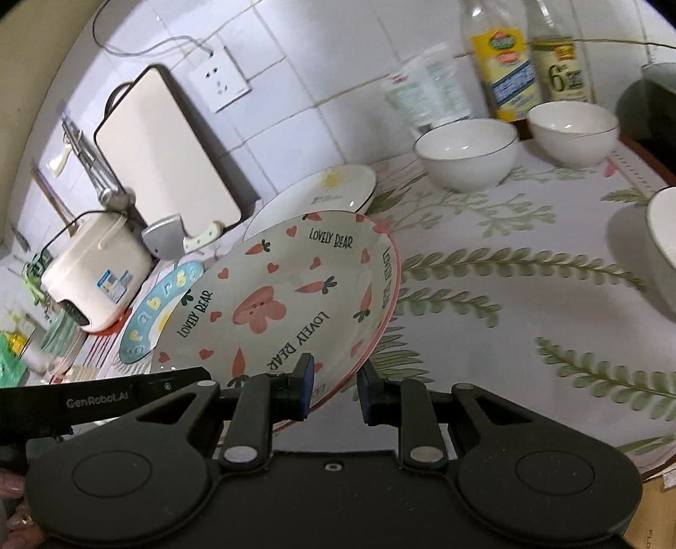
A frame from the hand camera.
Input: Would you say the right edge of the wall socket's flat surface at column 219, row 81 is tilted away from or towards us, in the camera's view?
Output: Towards
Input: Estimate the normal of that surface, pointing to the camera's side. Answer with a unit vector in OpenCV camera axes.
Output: x=-0.16, y=0.70, z=-0.70
